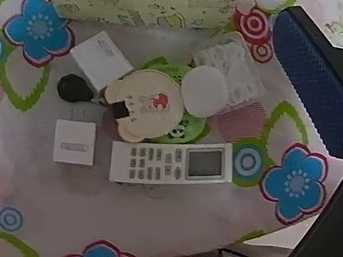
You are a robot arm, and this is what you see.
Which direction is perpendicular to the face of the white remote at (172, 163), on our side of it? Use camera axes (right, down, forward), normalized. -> x=0.15, y=-0.15, z=-0.98
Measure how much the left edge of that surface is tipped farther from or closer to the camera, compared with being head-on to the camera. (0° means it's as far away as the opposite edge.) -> 9° closer
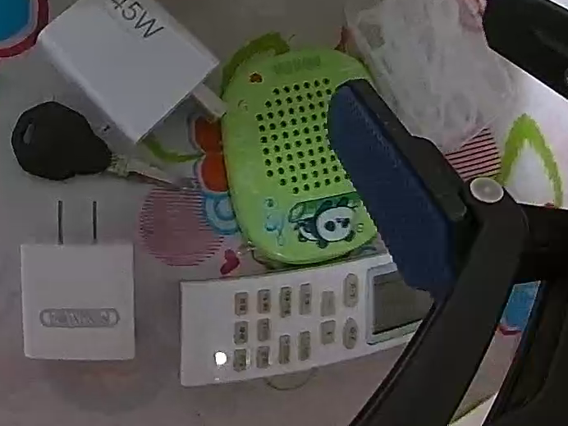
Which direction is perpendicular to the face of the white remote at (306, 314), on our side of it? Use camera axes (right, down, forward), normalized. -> x=0.33, y=0.00, z=-0.94
